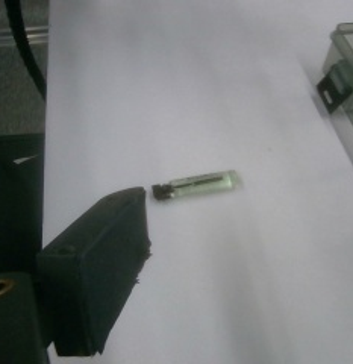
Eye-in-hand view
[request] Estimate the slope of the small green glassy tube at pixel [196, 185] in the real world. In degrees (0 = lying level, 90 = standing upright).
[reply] 3 deg
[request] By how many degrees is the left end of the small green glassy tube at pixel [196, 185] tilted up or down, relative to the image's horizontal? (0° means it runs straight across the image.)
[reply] 9 deg down
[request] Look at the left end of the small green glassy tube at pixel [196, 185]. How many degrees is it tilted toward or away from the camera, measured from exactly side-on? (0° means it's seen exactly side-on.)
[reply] 8 deg toward the camera
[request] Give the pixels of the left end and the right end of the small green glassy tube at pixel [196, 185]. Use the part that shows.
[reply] [153, 192] and [238, 178]
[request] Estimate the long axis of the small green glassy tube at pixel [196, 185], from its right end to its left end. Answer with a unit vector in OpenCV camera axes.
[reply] [-0.98, 0.16, -0.07]
